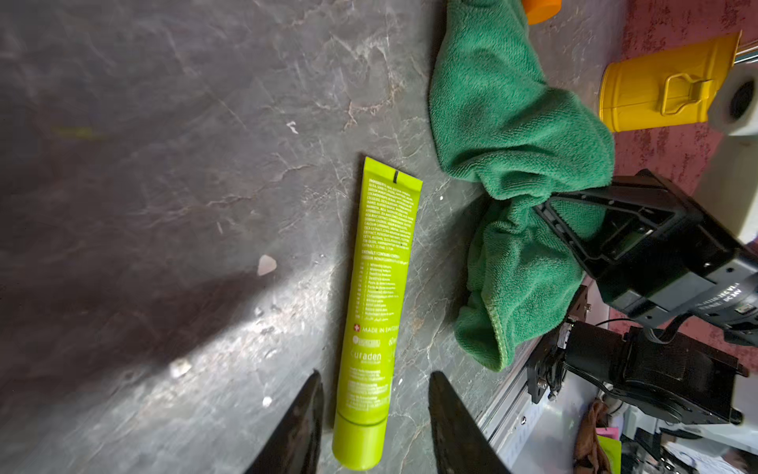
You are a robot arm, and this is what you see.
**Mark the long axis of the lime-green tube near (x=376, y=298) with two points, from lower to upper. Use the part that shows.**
(x=351, y=469) and (x=395, y=161)

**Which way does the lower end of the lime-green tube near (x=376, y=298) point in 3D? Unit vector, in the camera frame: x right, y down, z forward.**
[-0.15, 0.99, -0.05]

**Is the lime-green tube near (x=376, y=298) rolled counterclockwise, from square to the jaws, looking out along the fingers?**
No.

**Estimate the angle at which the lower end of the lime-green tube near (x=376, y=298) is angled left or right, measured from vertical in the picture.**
8 deg left.

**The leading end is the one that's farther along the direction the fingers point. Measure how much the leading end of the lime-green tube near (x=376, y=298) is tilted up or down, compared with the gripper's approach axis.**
60 deg up.

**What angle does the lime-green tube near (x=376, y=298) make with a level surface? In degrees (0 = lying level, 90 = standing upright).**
5 deg.

